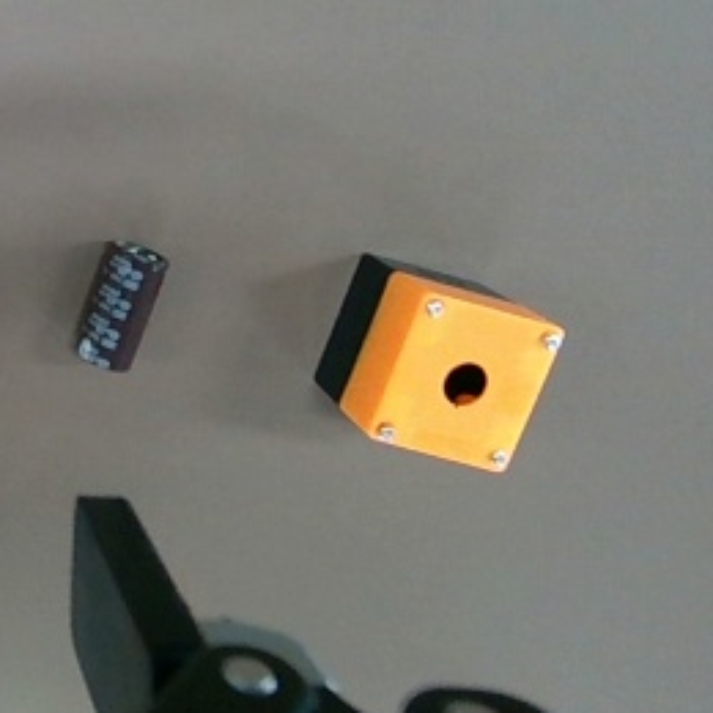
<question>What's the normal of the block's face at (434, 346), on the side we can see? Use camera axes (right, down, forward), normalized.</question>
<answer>(0.40, 0.35, -0.85)</answer>
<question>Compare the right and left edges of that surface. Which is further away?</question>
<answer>right</answer>
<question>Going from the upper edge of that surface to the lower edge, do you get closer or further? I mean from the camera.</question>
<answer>further</answer>
